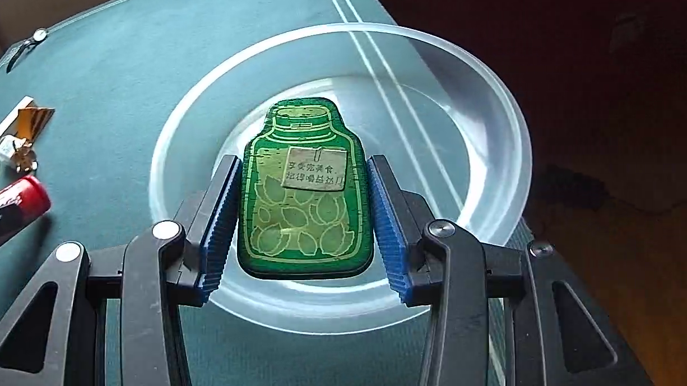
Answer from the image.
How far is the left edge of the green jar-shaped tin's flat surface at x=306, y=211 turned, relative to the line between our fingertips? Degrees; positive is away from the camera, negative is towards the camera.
3
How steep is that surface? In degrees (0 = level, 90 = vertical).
15 degrees.
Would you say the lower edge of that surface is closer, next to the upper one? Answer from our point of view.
Yes.
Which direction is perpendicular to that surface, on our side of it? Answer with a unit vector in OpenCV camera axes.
x=0.04, y=-0.34, z=-0.94
